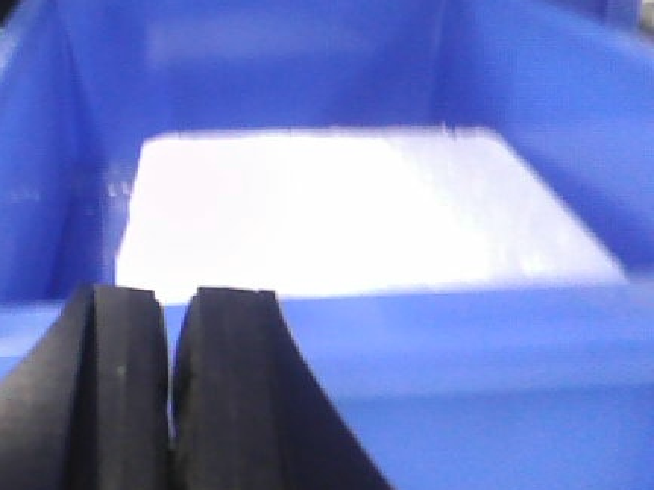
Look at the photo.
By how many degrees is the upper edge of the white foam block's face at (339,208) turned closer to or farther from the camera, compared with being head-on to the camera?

64 degrees farther

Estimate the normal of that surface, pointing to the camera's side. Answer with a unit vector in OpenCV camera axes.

x=0.06, y=-0.87, z=-0.48

